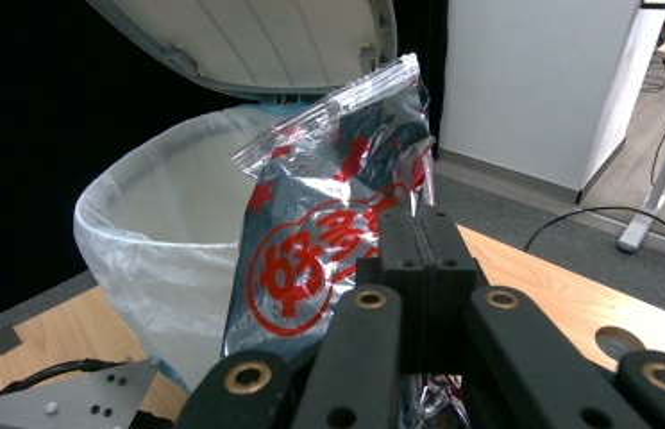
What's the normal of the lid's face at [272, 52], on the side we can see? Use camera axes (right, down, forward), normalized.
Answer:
[-0.13, 0.96, -0.25]
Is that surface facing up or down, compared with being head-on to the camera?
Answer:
Down.
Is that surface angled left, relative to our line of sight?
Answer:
Yep.
